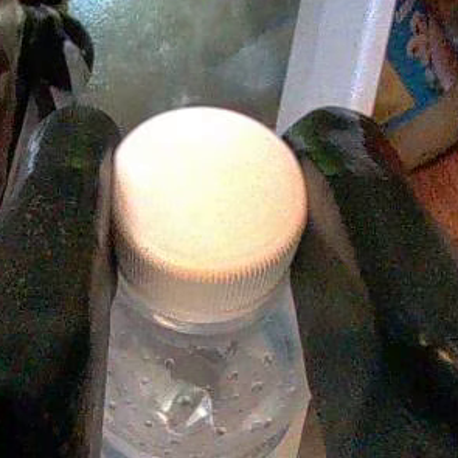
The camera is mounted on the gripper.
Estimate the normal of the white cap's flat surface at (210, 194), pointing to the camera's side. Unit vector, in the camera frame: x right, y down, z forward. [0.14, -0.50, -0.86]
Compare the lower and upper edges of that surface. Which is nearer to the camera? Lower
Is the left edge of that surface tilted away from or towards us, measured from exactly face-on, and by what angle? 8° towards
